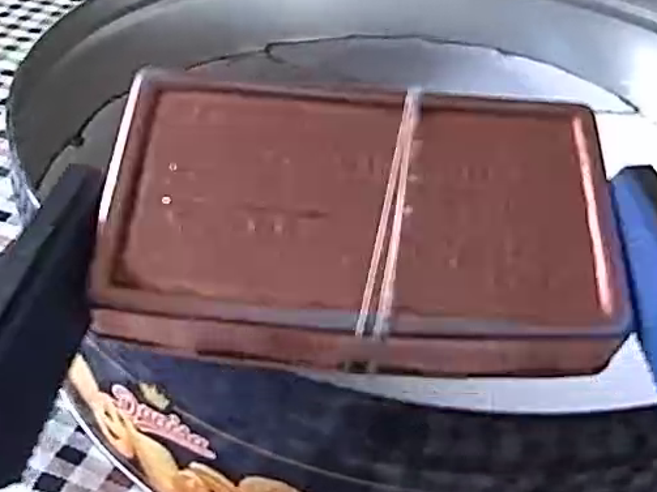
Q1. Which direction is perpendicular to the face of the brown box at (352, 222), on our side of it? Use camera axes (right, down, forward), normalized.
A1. x=0.03, y=-0.48, z=-0.88

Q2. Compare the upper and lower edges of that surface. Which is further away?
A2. The upper edge

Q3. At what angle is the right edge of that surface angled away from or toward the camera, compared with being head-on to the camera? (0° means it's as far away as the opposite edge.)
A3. Away from the camera by 3°

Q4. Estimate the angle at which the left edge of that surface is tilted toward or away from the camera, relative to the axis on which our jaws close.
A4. Toward the camera by 3°

